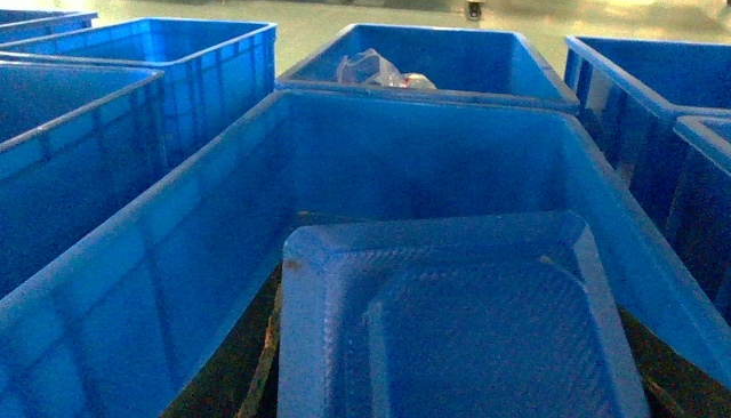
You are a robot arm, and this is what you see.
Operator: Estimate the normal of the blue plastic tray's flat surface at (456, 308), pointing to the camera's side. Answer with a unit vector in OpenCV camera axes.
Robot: x=-0.01, y=-0.36, z=-0.93
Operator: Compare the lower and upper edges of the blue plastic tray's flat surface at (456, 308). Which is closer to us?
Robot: The lower edge
